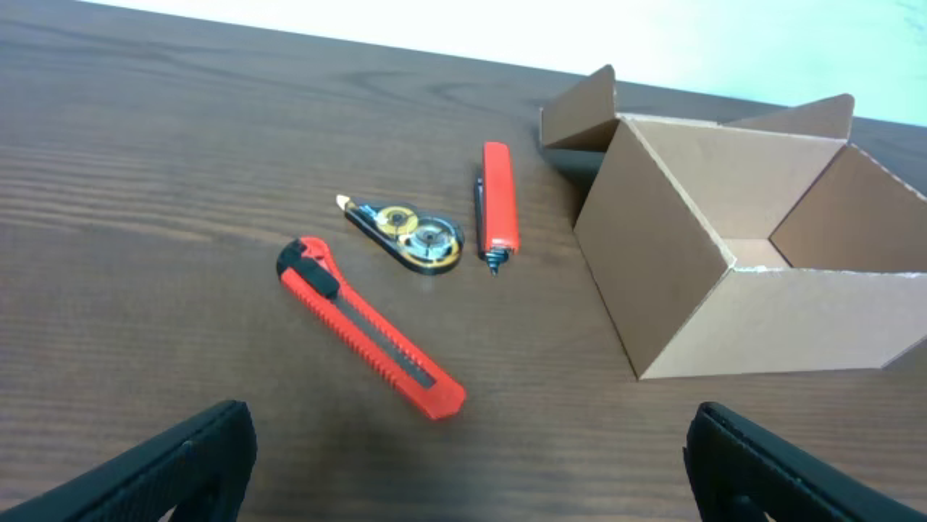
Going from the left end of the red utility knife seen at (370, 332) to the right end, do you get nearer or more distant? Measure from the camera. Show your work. Ends: right (455, 413); left (282, 250)
Axis, left to right (right, down, forward): [0.74, 0.57, -0.36]
Result: nearer
